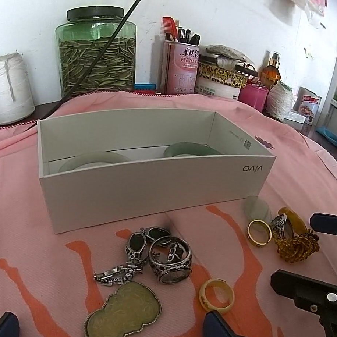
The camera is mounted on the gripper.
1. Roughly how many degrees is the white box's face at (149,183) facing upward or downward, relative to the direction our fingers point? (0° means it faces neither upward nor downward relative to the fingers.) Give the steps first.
Normal (right, down, forward): x=0.43, y=0.54, z=-0.72
Fingers: x=-0.26, y=0.09, z=0.96
Result: down by 38 degrees
